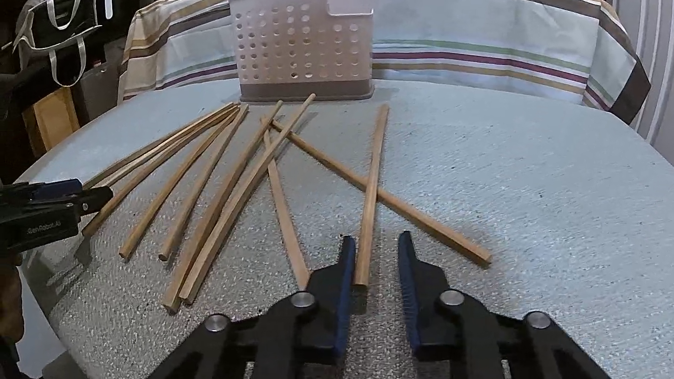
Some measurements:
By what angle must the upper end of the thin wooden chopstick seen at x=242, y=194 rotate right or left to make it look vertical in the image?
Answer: Turn it left by 32°
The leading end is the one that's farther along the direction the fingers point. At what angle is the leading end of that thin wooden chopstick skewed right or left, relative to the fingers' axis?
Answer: Right by 5°
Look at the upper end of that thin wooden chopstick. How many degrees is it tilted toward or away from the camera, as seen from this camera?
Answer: Away from the camera by 51°
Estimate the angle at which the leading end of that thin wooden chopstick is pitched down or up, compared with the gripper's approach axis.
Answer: Up by 20°
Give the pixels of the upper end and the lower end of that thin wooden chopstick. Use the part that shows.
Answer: x=314, y=94 and x=183, y=301
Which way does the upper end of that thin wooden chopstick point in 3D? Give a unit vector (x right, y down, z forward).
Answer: x=0.18, y=-0.62, z=0.77
